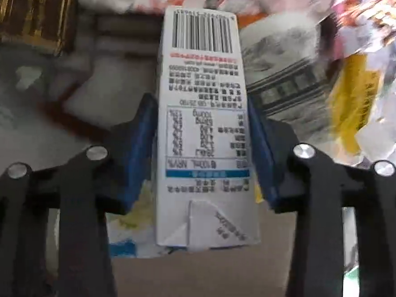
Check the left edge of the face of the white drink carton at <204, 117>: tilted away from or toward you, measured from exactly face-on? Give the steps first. Normal (right, down, forward): (0.16, -0.18, -0.97)
Result: toward
